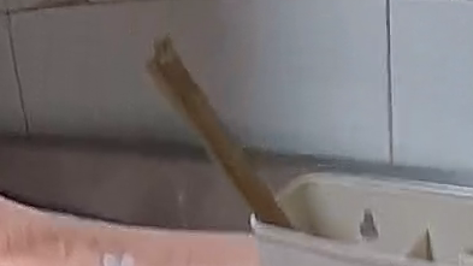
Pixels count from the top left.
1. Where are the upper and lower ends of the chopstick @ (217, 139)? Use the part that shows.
(151, 45) and (284, 232)
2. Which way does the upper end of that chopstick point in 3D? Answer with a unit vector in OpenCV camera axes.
x=-0.54, y=-0.77, z=-0.35
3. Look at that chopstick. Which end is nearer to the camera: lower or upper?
Upper.
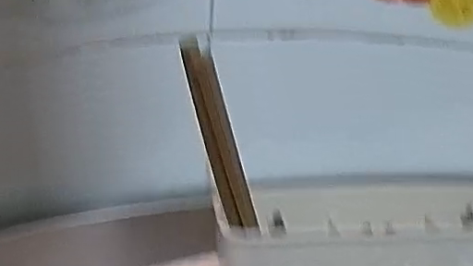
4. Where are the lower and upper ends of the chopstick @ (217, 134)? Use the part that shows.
(245, 231) and (191, 36)
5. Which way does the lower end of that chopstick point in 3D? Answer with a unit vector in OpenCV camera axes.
x=0.20, y=0.78, z=0.59
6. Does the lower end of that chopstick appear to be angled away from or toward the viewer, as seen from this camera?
Away.
